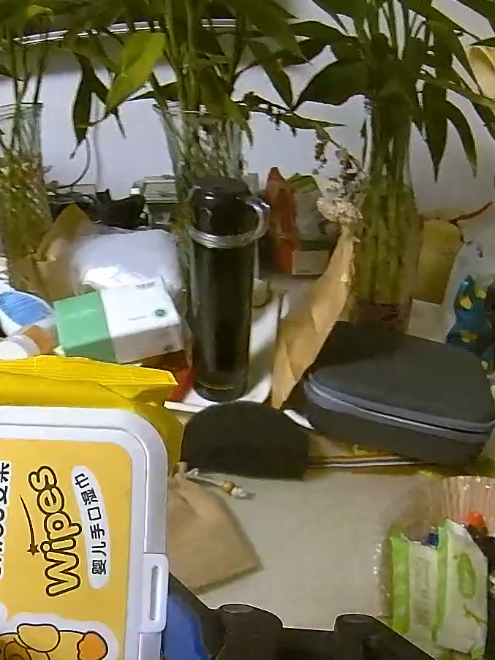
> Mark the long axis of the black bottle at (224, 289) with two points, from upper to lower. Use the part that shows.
(225, 177) and (217, 401)
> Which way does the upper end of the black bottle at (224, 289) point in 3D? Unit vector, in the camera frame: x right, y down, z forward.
[0.09, -0.82, -0.56]
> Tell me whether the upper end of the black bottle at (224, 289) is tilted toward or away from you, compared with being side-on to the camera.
toward
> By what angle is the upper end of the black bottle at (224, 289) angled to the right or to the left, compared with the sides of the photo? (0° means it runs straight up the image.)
2 degrees right
